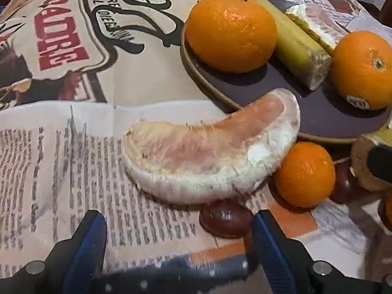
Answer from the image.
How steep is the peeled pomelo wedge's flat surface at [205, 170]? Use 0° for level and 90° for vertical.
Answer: 11 degrees
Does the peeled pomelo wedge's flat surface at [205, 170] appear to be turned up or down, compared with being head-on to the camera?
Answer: up
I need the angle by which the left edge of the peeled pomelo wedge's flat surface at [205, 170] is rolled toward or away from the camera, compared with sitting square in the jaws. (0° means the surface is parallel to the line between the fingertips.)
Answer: away by 6 degrees
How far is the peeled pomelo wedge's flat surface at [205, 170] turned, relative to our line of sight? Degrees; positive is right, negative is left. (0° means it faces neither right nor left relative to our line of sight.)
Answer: -1
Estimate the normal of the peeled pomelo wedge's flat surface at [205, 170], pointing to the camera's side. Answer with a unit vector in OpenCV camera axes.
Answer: (-0.05, -0.53, -0.84)
